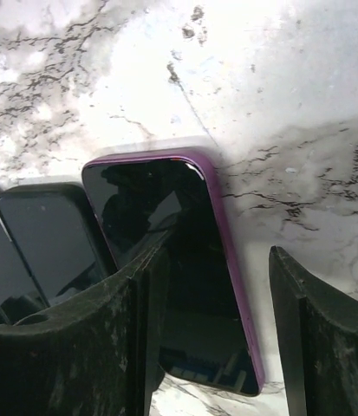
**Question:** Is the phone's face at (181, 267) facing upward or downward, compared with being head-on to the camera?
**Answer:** down

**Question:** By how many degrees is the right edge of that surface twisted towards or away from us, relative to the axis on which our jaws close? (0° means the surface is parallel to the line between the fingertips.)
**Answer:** towards by 22°

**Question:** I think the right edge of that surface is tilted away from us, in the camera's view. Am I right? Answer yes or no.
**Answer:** no

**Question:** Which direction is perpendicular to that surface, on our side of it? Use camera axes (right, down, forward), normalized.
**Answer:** [-0.49, 0.45, -0.74]

